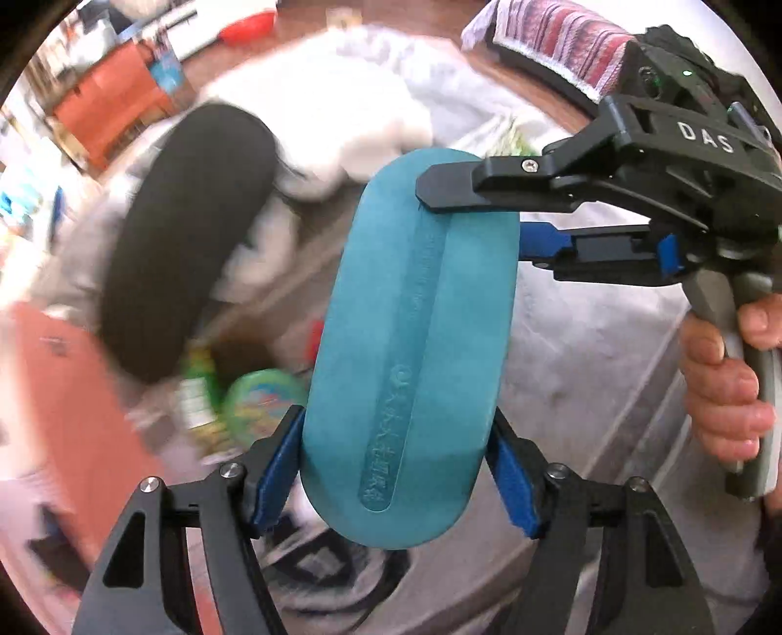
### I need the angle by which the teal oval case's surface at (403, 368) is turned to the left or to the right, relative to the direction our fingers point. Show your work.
Normal (right, down, forward): x=-0.05, y=-0.12, z=-0.99
Fingers: x=-0.02, y=-0.22, z=0.97
Result: 4° to the left

